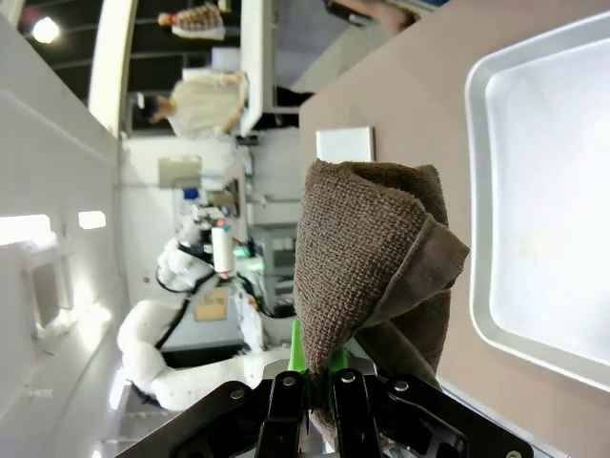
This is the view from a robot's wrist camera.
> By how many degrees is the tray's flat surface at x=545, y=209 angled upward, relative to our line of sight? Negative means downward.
-1
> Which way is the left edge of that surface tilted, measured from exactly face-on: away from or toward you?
away from me
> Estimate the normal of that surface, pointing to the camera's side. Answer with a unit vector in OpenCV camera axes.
x=-0.94, y=0.06, z=-0.34
